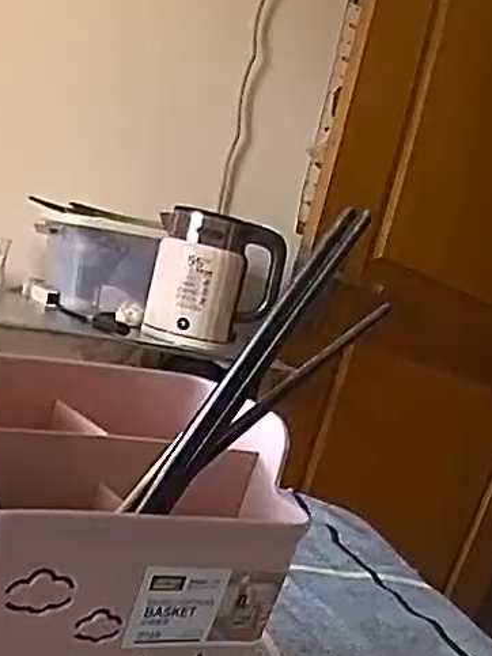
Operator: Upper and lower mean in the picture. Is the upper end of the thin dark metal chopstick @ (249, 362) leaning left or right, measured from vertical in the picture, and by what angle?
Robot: 37° right
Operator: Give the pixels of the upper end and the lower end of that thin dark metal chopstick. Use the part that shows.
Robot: (365, 212) and (134, 517)
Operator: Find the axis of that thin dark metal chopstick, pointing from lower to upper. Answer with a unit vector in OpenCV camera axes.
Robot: x=0.58, y=-0.81, z=0.02
